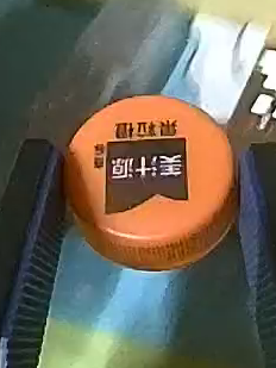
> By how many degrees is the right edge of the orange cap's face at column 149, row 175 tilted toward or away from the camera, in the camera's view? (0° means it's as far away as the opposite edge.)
4° toward
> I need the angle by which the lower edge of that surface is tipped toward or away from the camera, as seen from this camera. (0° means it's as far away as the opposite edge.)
26° toward
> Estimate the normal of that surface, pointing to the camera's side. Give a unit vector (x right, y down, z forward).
[-0.08, -0.43, -0.90]
